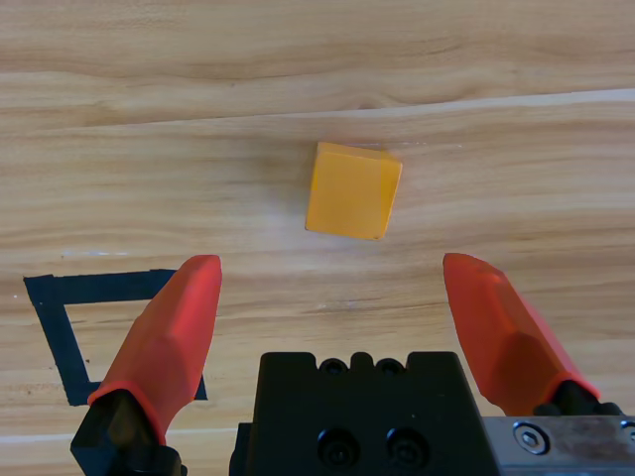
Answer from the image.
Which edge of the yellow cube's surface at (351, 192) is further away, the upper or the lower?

the lower edge

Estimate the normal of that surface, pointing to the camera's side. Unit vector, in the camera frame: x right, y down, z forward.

x=-0.01, y=0.33, z=-0.94

